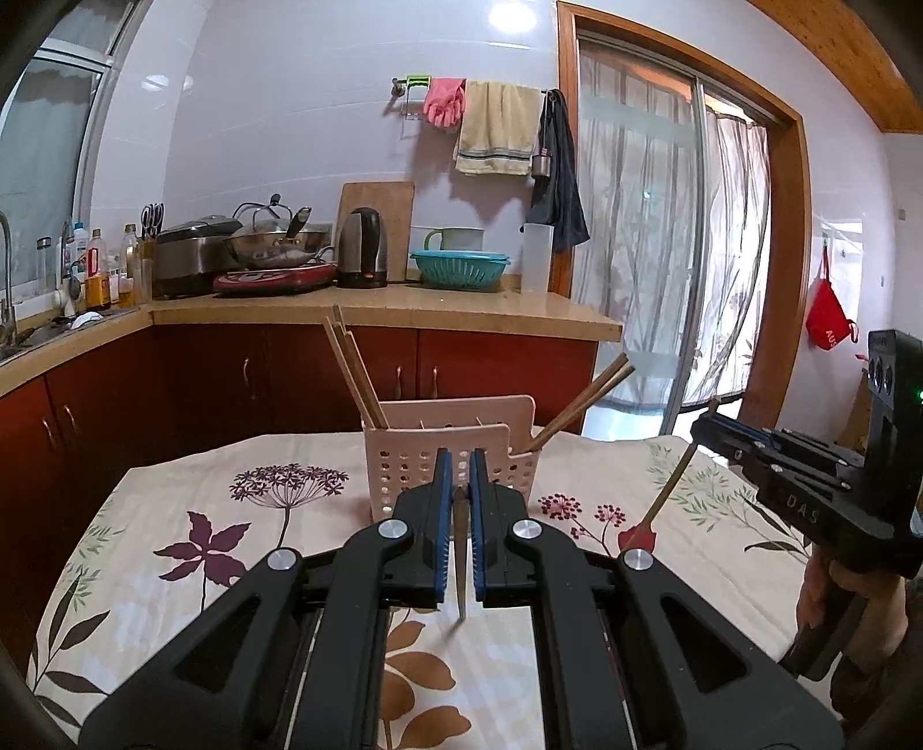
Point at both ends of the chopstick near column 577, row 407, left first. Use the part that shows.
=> column 523, row 453 and column 629, row 358
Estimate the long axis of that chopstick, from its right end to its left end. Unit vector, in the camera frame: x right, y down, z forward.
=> x=-0.60, y=0.66, z=0.46
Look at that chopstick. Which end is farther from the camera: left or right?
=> left
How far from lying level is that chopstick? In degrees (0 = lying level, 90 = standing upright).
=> 54 degrees
